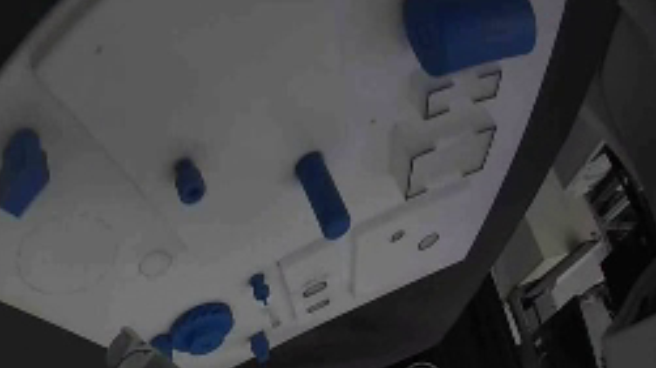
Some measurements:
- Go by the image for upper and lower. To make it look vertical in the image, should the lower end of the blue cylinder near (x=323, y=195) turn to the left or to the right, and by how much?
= Turn it 24° to the left.
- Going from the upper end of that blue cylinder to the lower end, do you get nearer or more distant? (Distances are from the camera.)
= Nearer.
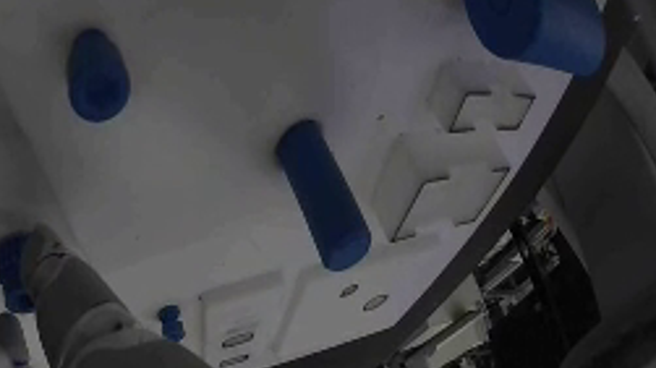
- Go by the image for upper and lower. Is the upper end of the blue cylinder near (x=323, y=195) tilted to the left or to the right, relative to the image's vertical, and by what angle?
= 24° to the left.
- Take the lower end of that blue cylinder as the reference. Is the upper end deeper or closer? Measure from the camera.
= Deeper.
